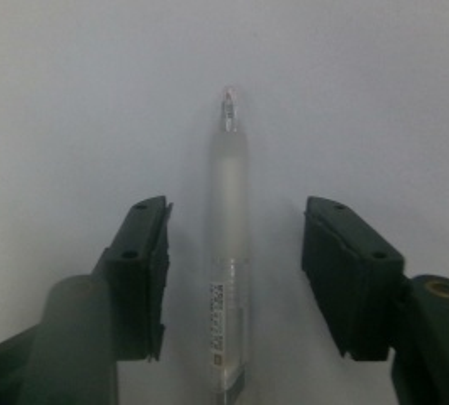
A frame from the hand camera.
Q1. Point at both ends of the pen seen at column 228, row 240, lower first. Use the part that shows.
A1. column 227, row 404 and column 230, row 88

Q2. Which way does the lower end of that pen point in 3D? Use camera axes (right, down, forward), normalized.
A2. x=-0.01, y=0.99, z=-0.10

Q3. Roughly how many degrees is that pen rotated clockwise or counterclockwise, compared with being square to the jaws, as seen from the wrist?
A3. clockwise by 1°

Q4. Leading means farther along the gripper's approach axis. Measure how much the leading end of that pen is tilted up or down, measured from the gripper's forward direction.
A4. up by 66°

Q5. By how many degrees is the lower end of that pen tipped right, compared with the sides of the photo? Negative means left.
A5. -1

